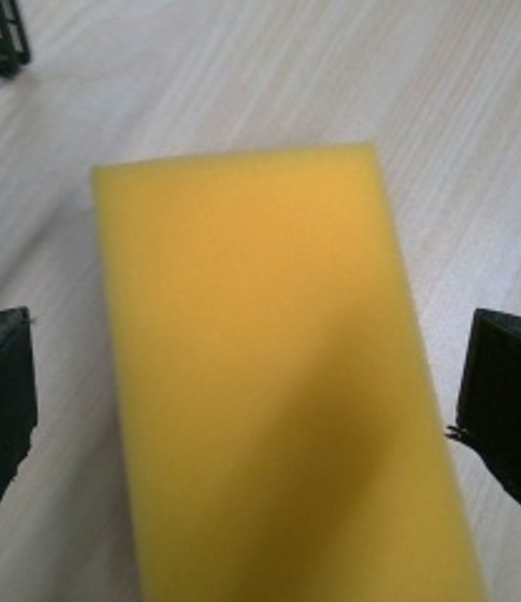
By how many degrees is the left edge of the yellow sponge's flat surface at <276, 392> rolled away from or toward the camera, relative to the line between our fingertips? 5° toward the camera
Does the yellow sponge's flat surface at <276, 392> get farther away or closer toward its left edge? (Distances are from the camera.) closer
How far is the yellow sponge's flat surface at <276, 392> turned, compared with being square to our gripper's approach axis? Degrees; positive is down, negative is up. -30
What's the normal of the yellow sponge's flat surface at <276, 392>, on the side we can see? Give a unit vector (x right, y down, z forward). (0.19, -0.21, -0.96)
